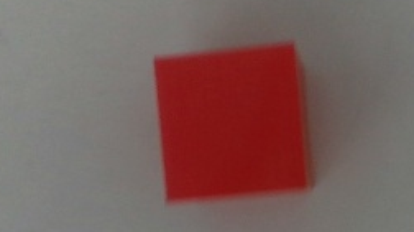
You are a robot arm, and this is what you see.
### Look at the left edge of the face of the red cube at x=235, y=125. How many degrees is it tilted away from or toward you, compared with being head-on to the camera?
7 degrees away from me.

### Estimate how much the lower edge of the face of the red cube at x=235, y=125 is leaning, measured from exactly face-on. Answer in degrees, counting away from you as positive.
-3

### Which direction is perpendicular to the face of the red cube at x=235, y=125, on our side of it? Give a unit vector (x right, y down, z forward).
x=-0.16, y=-0.06, z=-0.99

